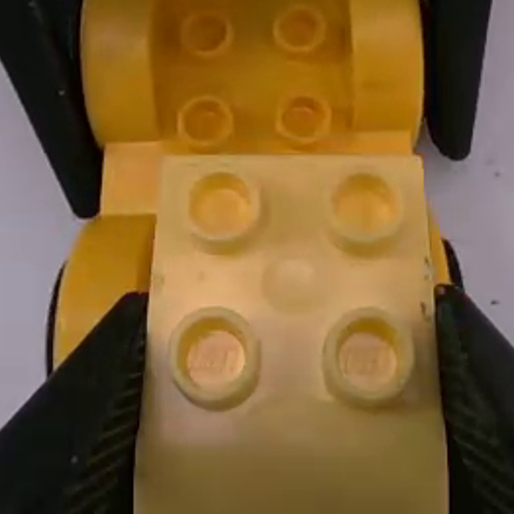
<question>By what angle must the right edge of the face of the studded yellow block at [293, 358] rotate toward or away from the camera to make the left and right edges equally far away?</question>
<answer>turn it 1 degree away from the camera</answer>
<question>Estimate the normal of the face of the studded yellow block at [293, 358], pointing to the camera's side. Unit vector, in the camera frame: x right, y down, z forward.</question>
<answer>x=-0.06, y=-0.19, z=-0.98</answer>
